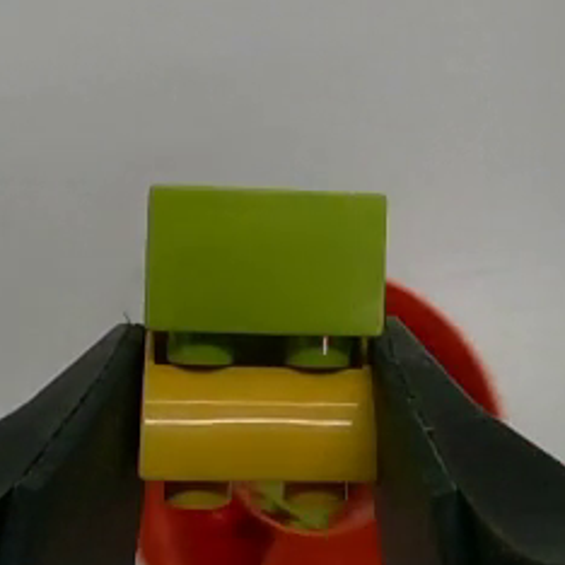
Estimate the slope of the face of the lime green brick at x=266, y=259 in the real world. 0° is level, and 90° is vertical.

12°

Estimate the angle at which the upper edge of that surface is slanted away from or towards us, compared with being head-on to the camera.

Away from us by 7°

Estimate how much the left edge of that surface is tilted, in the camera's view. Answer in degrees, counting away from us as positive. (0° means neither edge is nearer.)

0

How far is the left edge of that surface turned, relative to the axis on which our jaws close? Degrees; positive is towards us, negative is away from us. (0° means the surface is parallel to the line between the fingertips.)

2

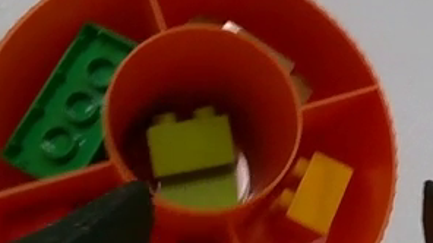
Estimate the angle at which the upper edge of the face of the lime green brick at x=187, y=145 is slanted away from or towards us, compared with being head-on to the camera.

Away from us by 5°

